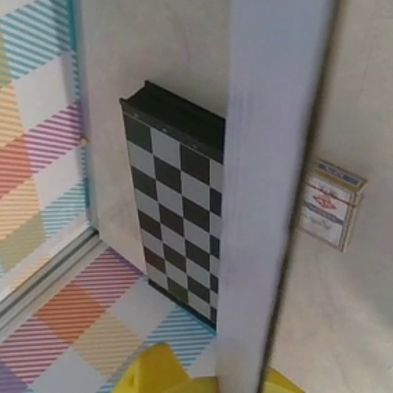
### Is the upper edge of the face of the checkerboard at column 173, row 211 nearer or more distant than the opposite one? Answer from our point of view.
nearer

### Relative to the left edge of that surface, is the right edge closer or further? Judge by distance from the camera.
closer

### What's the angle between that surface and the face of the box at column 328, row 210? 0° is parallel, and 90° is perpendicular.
0°

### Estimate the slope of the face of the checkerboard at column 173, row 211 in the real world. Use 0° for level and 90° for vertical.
0°

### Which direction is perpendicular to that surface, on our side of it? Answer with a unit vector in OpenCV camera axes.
(-0.62, 0.59, -0.52)

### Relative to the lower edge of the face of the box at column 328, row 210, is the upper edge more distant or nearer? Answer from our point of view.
nearer

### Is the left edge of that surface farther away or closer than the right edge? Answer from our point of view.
farther away

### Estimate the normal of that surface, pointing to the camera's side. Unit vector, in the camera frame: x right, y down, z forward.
(-0.62, 0.59, -0.52)

